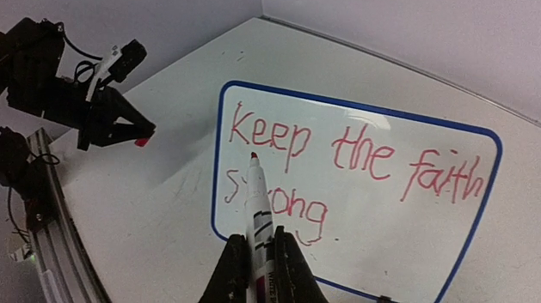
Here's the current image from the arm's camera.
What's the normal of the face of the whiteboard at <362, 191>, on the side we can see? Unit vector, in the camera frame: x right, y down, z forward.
(-0.48, 0.24, -0.85)
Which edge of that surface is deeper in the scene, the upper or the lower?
the lower edge
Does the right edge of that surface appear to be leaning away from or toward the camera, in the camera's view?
toward the camera
